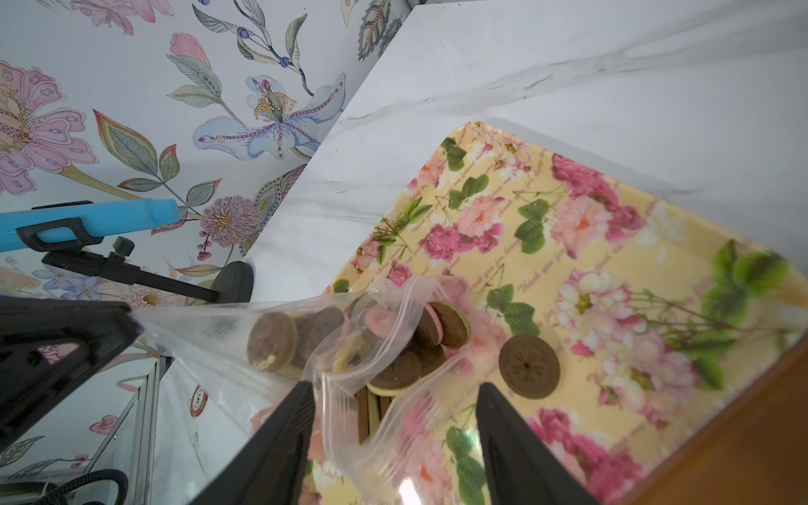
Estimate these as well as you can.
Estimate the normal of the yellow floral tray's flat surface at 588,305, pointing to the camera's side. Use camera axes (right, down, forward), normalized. [-0.57, -0.35, -0.74]
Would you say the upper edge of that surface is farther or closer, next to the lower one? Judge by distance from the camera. farther
